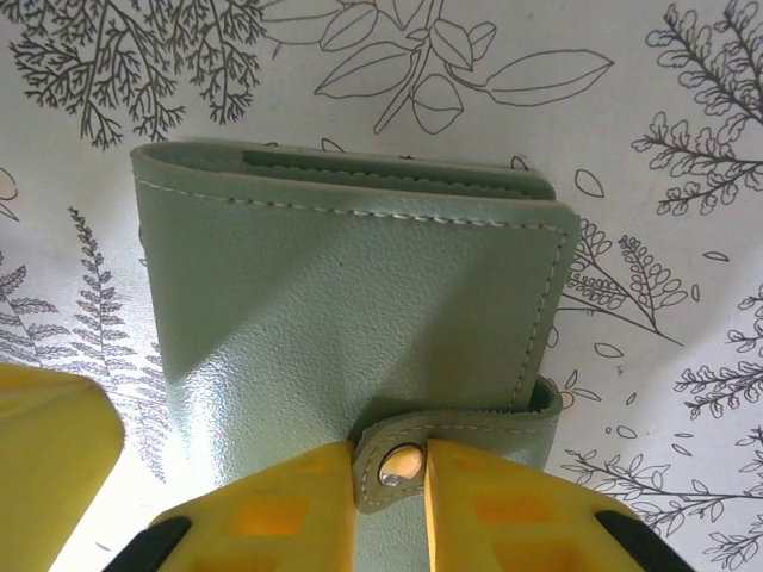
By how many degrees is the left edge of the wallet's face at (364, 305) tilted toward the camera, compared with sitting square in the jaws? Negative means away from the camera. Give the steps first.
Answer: Normal (right, down, forward): [-0.04, 0.39, -0.92]
Line between the fingertips: [1.00, -0.02, -0.01]
Result: -2
